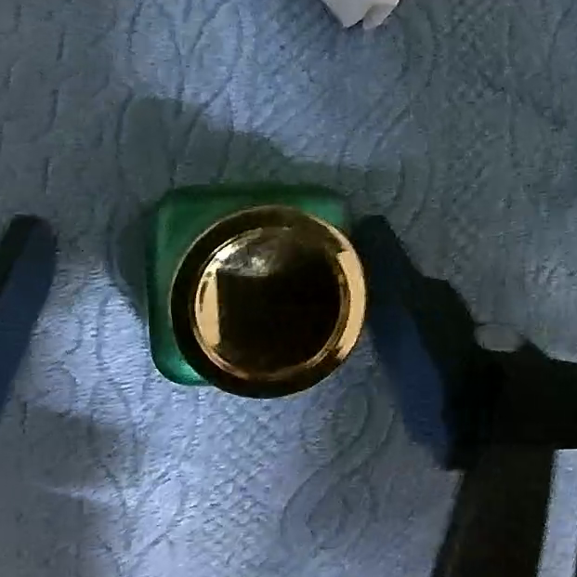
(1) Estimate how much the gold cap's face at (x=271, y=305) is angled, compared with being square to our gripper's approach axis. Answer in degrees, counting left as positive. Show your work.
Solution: Normal (right, down, forward): x=0.18, y=0.17, z=-0.97
Fingers: x=-0.16, y=-0.59, z=0.79
Result: 0
